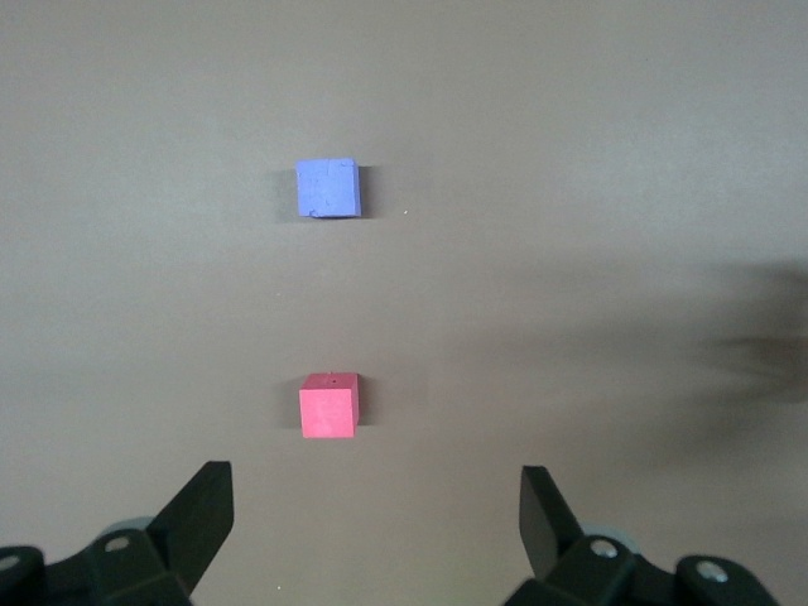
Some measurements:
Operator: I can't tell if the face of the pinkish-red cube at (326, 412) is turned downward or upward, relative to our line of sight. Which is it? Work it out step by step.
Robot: Normal (right, down, forward): [-0.03, 0.15, -0.99]
Result: down
